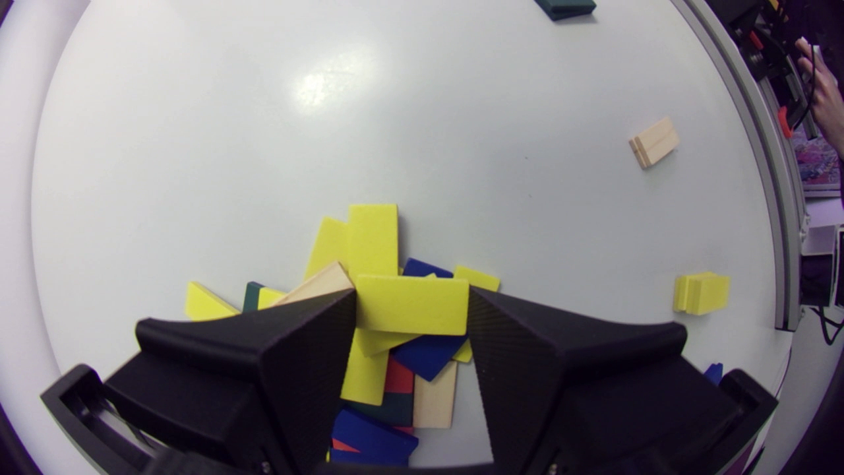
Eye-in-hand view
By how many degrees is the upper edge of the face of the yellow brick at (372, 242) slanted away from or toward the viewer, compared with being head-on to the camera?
2° away from the viewer
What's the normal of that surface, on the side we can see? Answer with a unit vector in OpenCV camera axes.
x=0.03, y=-0.05, z=-1.00
